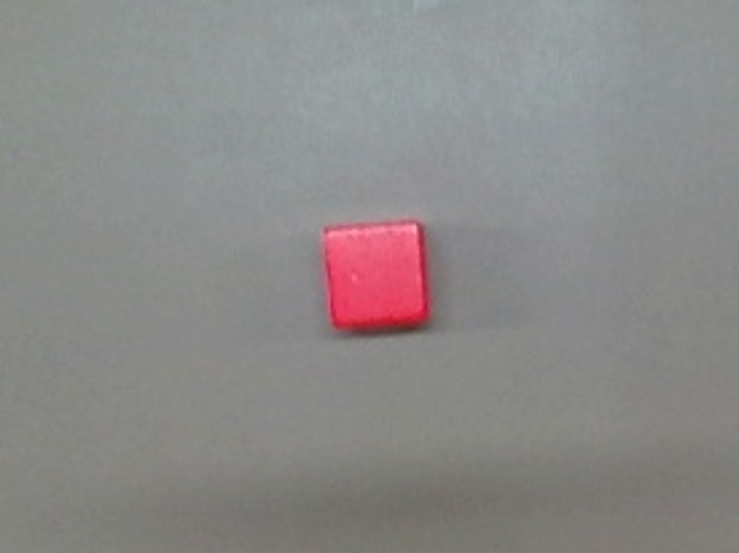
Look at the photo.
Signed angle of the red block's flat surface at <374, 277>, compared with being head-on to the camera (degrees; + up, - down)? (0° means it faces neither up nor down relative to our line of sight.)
-1
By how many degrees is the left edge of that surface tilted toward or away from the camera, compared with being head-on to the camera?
5° away.
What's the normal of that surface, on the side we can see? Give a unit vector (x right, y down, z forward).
(-0.09, 0.02, -1.00)
